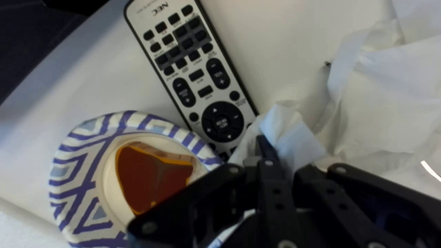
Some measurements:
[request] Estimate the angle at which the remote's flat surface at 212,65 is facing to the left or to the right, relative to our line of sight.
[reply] to the left by 12 degrees
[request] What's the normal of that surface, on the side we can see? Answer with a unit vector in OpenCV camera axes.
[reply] (-0.17, 0.19, -0.97)
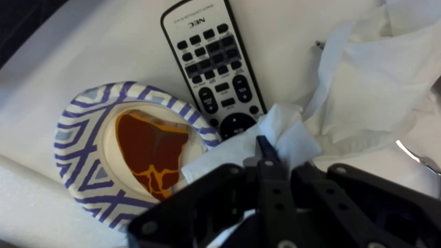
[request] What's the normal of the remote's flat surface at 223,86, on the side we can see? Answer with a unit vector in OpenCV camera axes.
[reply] (-0.09, 0.31, -0.95)
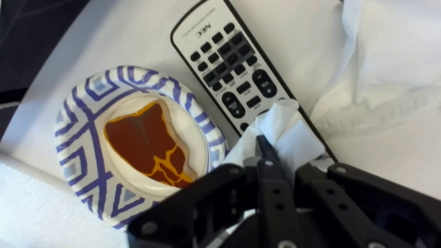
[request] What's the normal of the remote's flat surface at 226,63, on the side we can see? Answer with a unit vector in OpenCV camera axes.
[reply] (-0.23, 0.29, -0.93)
